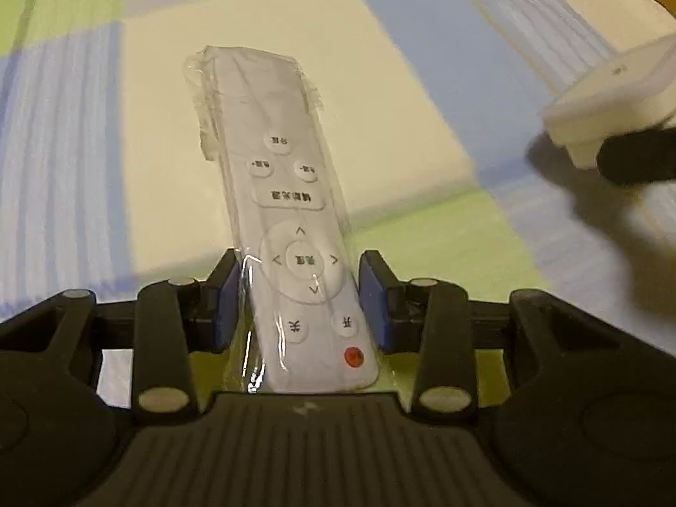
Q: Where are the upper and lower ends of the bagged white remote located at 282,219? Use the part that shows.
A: 248,37 and 320,398
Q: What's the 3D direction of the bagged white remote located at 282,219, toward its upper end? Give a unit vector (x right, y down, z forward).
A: [-0.23, -0.90, 0.38]
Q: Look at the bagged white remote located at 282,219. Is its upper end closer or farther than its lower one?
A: Farther
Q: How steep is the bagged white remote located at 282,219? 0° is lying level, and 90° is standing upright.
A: 3°
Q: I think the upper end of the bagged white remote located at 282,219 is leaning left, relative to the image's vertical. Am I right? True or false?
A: True
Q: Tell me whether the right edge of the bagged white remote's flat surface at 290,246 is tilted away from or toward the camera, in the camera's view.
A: Away from the camera
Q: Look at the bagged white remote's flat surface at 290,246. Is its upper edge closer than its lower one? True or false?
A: False
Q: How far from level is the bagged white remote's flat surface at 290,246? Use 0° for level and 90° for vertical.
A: 11°
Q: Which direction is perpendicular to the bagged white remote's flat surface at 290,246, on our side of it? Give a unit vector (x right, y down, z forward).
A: [0.25, -0.43, -0.87]
